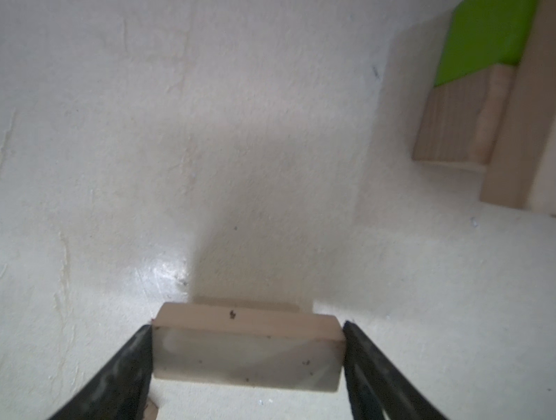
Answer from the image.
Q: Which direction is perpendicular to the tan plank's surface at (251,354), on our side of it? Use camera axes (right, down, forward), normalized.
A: [0.12, 0.21, -0.97]
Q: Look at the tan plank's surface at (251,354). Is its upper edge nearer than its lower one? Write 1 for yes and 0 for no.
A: 1
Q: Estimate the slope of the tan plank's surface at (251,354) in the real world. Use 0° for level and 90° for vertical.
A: 2°.
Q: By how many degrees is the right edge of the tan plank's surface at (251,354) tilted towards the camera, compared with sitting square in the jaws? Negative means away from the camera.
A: 1
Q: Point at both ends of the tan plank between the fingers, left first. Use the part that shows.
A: (148,341) and (346,356)
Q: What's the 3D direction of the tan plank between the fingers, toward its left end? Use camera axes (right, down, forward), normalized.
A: [-0.99, -0.08, -0.14]
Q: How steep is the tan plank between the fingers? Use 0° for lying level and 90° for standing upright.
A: 2°.
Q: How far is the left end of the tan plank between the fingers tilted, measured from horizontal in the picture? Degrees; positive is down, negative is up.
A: -4
